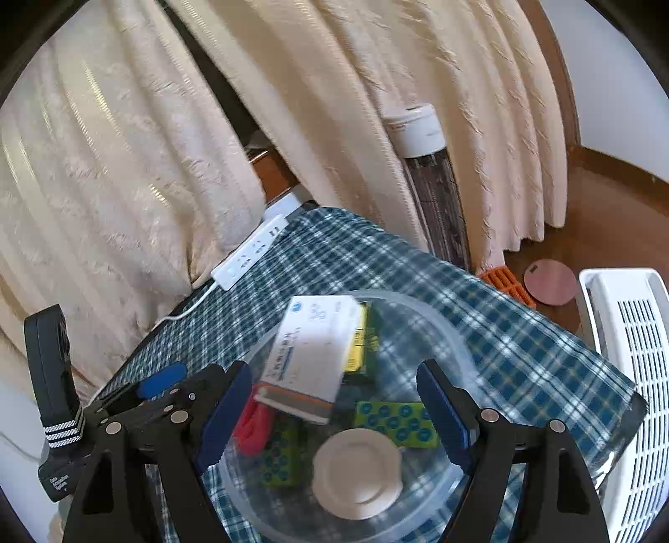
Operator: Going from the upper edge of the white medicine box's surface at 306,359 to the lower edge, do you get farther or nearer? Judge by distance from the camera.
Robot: Nearer.
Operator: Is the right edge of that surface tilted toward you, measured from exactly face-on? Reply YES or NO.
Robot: YES
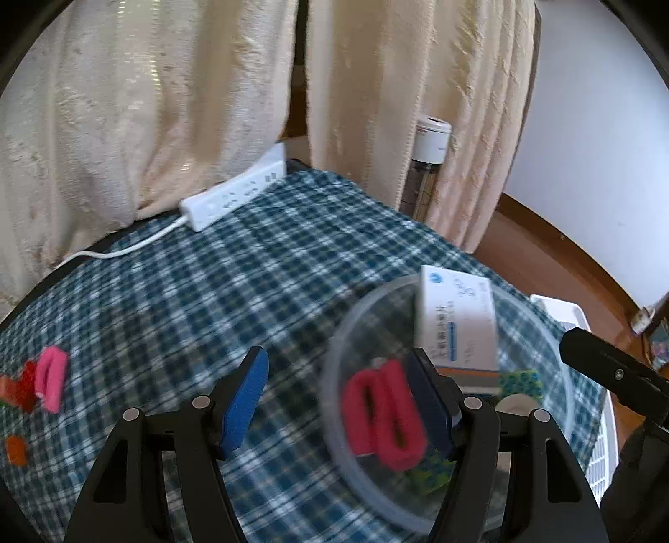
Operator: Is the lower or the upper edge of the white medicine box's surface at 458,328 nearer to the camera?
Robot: The lower edge.
